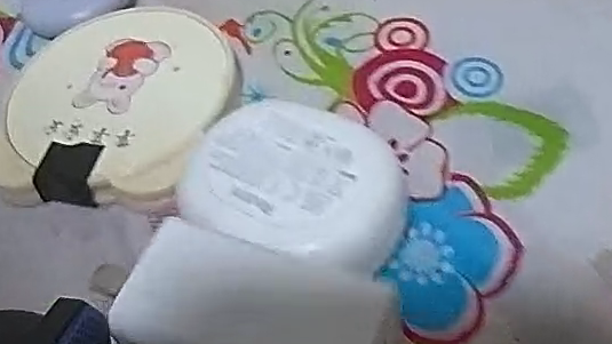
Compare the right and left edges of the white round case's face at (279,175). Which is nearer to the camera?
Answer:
the right edge
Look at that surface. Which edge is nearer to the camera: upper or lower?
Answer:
the lower edge
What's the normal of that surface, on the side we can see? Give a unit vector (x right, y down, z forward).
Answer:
x=-0.14, y=-0.63, z=-0.76
